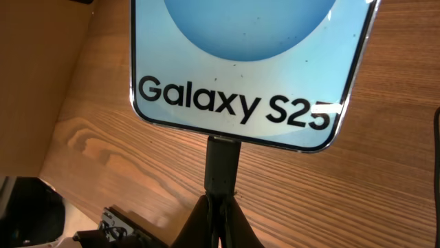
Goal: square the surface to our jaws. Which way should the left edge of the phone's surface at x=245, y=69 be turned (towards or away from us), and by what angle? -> Turn it towards us by 9°
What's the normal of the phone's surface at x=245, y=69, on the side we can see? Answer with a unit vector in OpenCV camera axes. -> x=-0.15, y=0.29, z=-0.95
